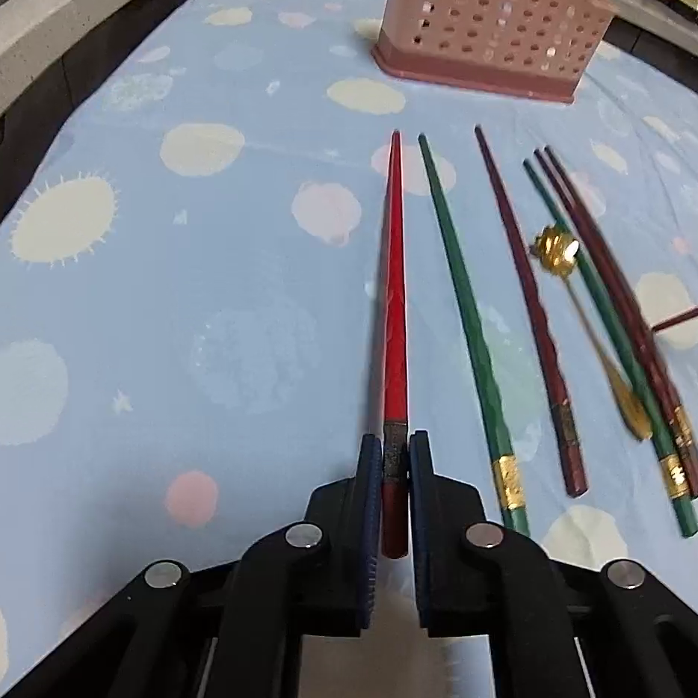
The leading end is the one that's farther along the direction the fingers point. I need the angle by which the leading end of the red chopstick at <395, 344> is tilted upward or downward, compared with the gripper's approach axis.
31° upward

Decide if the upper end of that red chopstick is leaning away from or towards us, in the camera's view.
away from us

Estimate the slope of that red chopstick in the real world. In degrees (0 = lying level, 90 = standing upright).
11°

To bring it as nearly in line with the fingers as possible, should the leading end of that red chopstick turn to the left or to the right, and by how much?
0°

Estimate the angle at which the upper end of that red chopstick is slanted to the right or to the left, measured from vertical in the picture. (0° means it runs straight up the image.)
0°

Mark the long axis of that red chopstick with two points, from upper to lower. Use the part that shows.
<395, 131> and <396, 557>

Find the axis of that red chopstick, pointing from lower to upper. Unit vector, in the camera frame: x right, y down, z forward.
(0.07, -0.75, 0.66)

